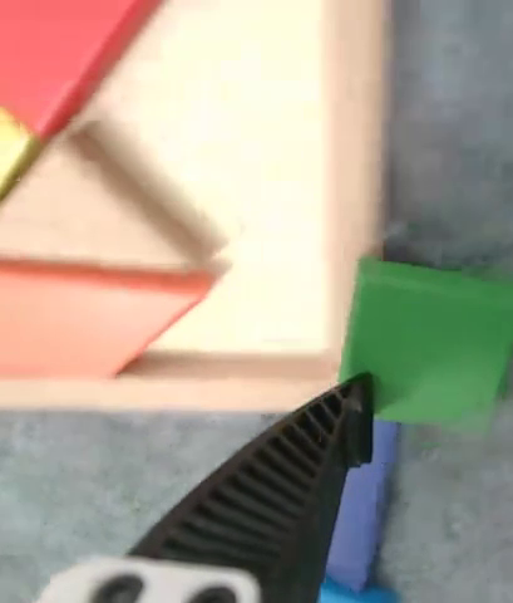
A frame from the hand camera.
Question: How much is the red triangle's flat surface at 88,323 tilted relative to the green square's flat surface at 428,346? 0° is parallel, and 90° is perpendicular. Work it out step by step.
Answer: Normal (right, down, forward): [-0.23, 0.51, -0.83]
Other normal: [-0.25, 0.49, -0.84]
Result: 2 degrees

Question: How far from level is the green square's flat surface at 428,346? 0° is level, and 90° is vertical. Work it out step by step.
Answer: Normal (right, down, forward): [-0.25, 0.49, -0.84]
Up: [-0.25, 0.50, -0.83]
Result: 1 degree

